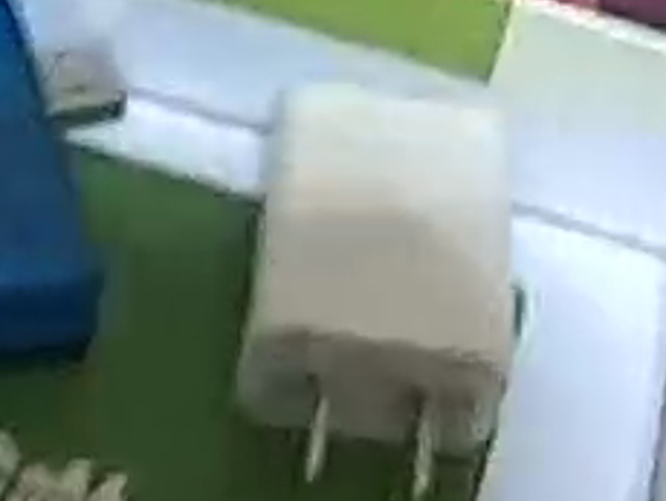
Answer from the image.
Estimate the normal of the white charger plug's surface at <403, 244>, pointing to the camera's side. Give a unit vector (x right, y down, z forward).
x=0.18, y=-0.62, z=-0.76

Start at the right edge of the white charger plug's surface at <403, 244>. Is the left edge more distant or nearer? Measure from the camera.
Nearer

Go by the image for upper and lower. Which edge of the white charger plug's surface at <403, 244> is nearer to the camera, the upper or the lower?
The lower edge

